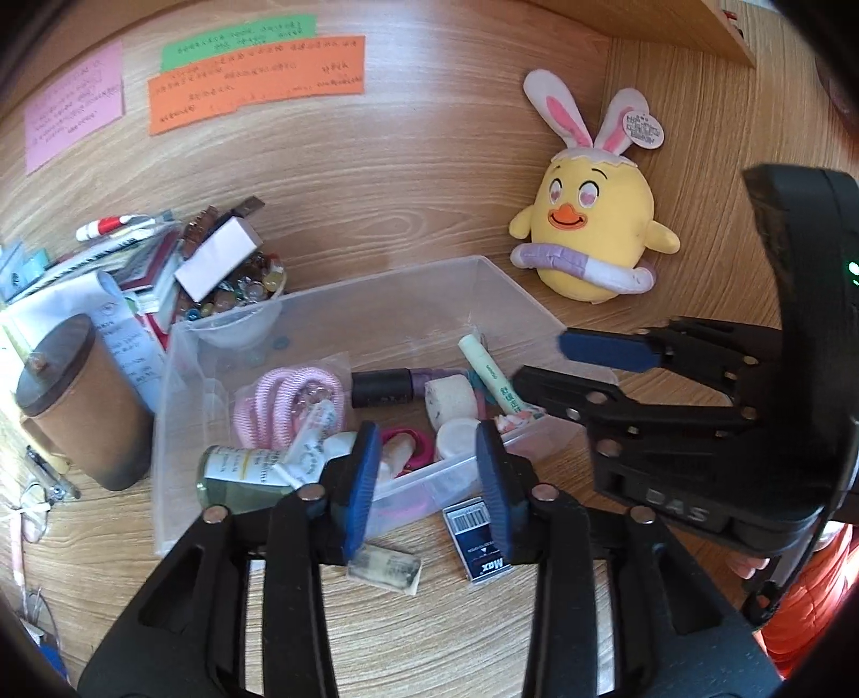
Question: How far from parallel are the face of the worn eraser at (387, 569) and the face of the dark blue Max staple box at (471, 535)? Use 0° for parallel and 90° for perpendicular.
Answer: 2°.

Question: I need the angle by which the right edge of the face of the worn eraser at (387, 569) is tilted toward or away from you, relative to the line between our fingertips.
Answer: Away from me by 2°.

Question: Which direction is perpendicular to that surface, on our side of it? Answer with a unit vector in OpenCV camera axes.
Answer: (0.06, -0.71, -0.70)

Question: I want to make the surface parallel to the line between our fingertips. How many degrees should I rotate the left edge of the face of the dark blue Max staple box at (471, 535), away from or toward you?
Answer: Turn it away from me by 1°.

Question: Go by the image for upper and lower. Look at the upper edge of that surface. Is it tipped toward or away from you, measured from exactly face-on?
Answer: Away from me.

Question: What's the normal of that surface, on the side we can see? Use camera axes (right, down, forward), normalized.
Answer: (0.03, -0.72, -0.70)

